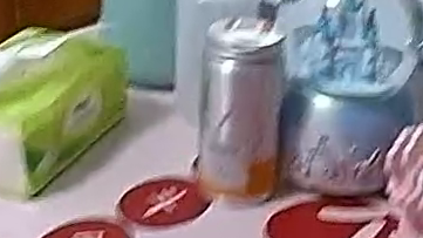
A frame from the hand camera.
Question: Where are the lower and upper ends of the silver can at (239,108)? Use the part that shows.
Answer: (235,200) and (245,17)

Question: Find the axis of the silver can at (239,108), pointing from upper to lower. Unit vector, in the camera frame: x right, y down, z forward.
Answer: [-0.03, 0.93, 0.36]

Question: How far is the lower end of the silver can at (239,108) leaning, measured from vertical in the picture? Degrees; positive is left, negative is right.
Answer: 3

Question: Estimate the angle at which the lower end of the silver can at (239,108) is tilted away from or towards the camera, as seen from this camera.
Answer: 20 deg away

